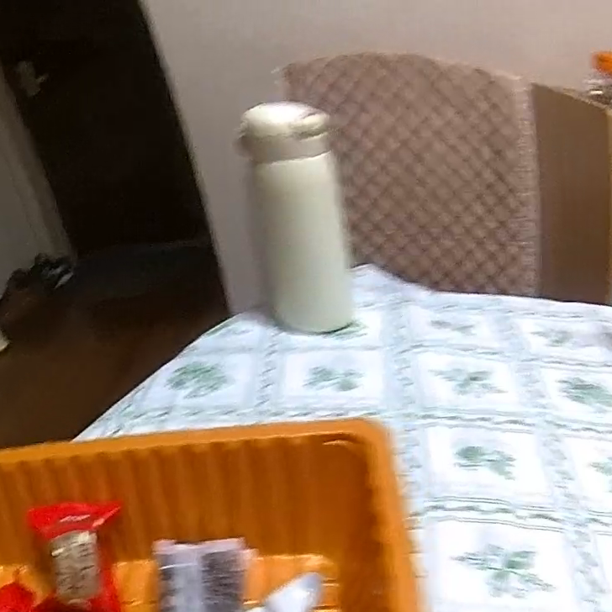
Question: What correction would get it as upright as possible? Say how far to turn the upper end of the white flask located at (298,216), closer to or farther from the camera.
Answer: Turn it closer to the camera by 1°.

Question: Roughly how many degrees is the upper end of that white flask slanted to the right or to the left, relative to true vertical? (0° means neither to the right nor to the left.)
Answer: 0°.

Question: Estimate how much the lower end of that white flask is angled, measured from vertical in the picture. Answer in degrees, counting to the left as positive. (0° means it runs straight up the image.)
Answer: -10

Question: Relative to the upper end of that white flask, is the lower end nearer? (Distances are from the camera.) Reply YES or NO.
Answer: NO

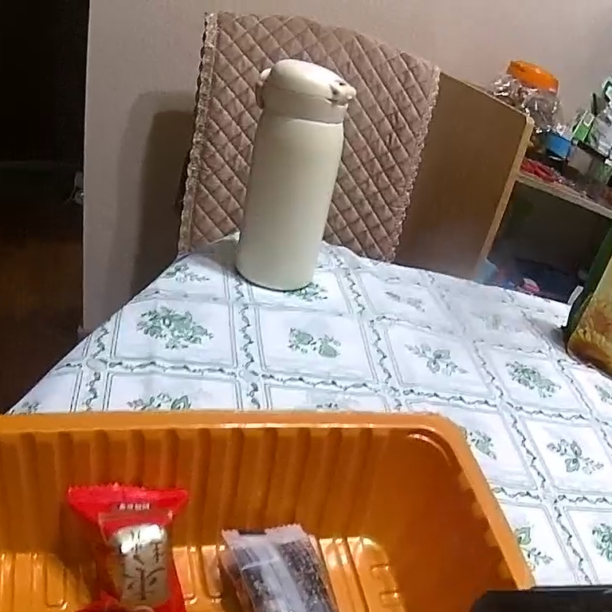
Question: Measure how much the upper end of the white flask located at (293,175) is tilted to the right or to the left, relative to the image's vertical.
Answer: Right by 8°.

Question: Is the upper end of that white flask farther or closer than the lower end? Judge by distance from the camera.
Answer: Closer.

